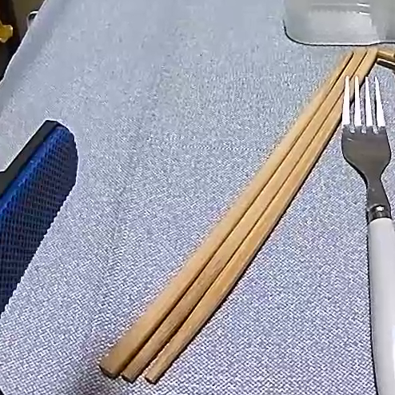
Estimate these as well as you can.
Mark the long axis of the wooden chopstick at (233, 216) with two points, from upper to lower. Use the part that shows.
(353, 48) and (104, 372)
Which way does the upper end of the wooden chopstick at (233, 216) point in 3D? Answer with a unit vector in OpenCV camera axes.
x=0.55, y=-0.65, z=0.53
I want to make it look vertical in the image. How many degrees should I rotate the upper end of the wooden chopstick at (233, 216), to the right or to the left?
Turn it to the left by 37°
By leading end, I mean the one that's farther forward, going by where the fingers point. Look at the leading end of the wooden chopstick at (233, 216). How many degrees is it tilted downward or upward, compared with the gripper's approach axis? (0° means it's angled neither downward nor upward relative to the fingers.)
Upward by 8°
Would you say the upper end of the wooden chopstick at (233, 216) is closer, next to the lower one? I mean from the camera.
No
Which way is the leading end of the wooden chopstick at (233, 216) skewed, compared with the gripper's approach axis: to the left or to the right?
To the right
